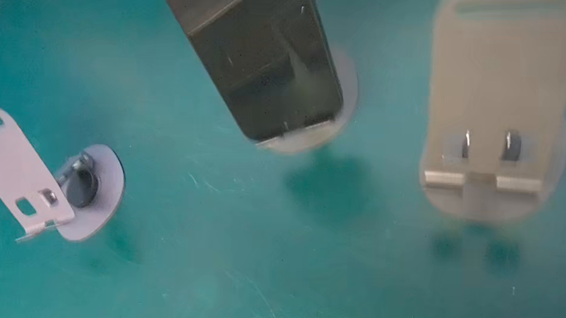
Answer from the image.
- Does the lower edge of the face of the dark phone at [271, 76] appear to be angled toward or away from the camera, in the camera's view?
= Away from the camera.
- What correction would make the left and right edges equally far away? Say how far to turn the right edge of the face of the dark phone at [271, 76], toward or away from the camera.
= Turn it away from the camera by 6 degrees.
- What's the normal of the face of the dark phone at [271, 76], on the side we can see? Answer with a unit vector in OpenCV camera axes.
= (-0.06, 0.69, -0.73)
